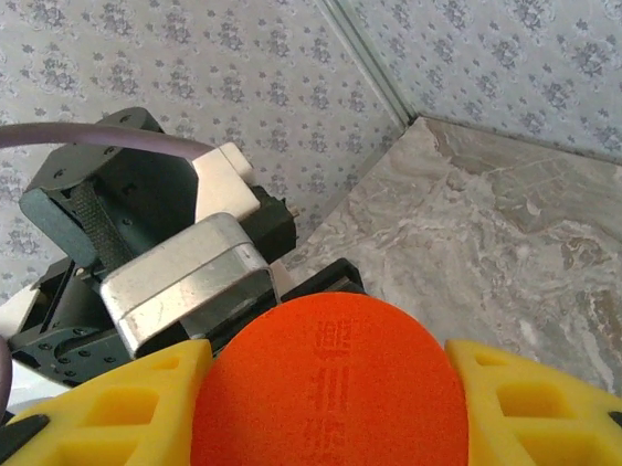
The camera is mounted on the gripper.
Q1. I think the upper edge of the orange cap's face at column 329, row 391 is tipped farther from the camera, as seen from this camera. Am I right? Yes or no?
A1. Yes

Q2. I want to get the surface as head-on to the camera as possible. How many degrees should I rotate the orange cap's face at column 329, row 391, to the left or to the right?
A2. Turn it 5° to the right

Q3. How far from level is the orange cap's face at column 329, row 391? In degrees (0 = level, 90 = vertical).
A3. 29°

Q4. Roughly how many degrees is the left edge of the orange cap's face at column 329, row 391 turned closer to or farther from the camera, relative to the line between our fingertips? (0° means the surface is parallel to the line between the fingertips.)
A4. 5° farther from the camera

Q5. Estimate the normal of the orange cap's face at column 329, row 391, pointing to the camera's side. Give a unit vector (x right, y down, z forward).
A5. x=-0.12, y=-0.60, z=-0.80

